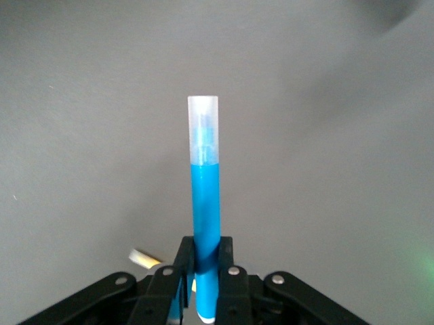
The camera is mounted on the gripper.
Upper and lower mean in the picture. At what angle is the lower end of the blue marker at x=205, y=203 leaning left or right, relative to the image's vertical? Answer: 1° right
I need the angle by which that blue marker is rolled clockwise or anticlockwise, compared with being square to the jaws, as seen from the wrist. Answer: 0°
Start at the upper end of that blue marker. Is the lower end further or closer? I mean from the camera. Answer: further
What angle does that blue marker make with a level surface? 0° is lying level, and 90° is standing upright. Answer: 13°
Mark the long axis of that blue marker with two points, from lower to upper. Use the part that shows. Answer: x=208, y=323 and x=203, y=96
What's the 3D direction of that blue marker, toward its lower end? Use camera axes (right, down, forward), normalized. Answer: (0.02, 0.99, 0.11)
